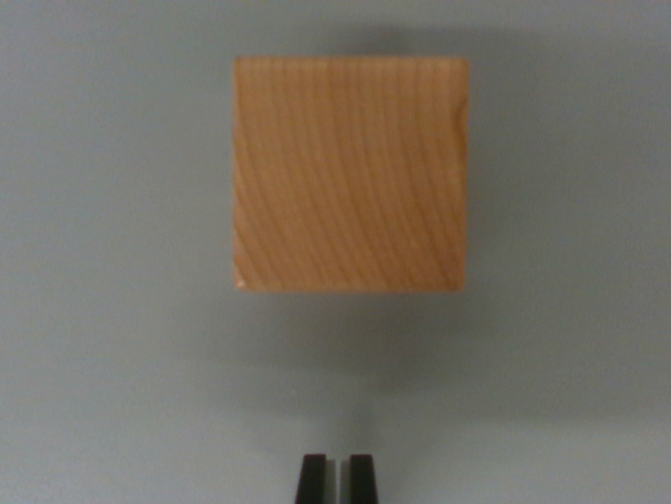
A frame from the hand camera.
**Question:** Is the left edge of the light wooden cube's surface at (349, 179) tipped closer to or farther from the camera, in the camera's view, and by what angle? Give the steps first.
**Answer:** Normal (right, down, forward): [0.02, 0.01, -1.00]
Result: closer by 3 degrees

